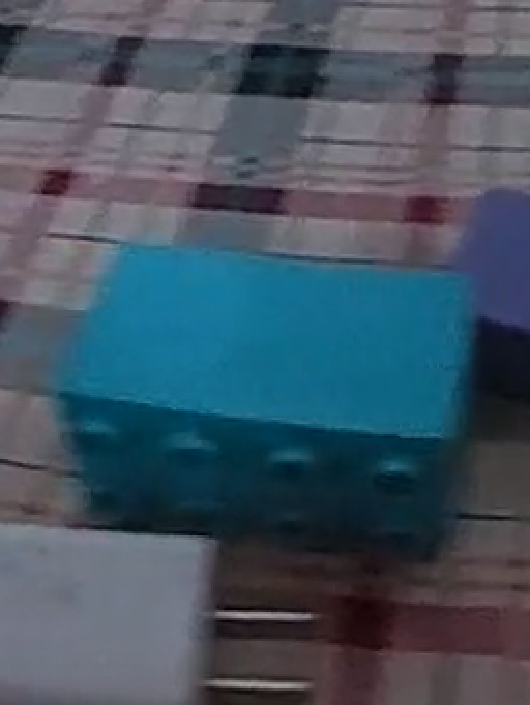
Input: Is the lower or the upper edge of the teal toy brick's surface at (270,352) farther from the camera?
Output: upper
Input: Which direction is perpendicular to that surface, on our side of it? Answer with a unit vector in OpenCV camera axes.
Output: (-0.05, -0.67, -0.74)
